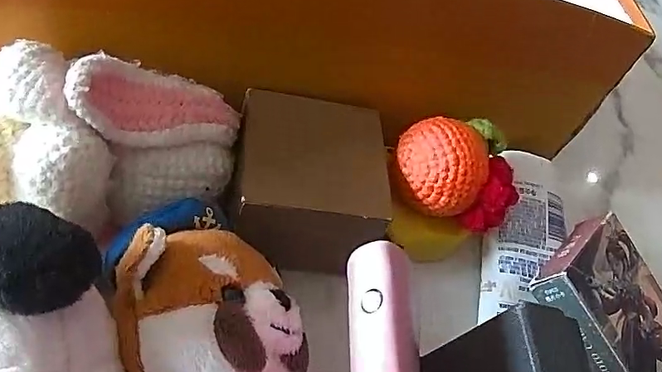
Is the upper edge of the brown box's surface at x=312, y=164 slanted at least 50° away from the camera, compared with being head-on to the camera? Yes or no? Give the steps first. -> Normal (right, down, forward): (0.31, -0.56, -0.77)
Result: No
